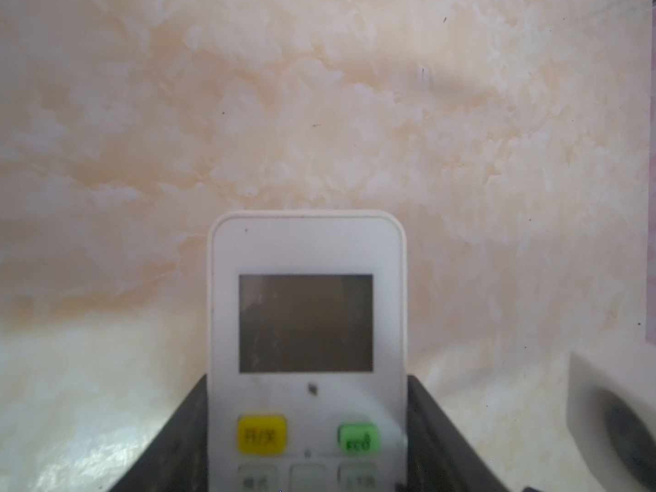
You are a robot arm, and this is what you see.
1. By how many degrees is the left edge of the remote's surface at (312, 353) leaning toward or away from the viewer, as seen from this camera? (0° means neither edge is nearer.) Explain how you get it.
Normal (right, down, forward): (0.10, 0.04, -0.99)
Result: 3° toward the viewer
